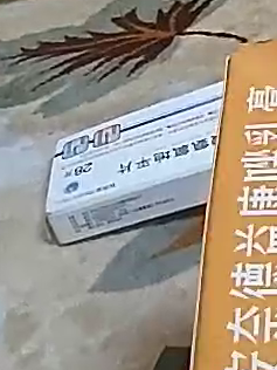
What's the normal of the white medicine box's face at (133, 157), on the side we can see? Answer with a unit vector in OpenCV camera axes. (-0.35, -0.71, -0.61)
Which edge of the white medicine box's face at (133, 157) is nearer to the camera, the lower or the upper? the lower edge
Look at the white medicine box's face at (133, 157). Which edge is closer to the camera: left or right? the right edge
